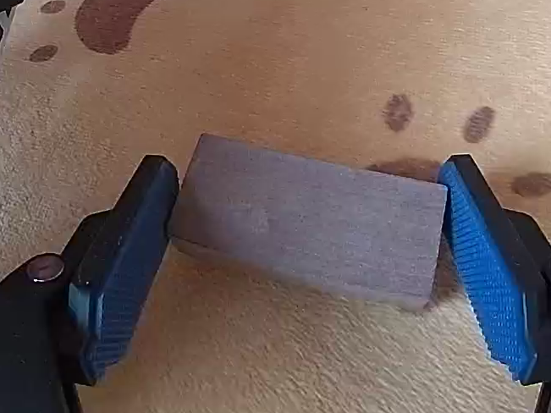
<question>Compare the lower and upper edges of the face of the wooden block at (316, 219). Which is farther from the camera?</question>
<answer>Upper.</answer>
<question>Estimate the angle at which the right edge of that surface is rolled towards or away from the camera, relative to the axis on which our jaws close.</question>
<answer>Towards by 5°.</answer>
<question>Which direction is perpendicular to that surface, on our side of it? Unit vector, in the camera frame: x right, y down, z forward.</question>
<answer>x=-0.14, y=-0.30, z=-0.94</answer>
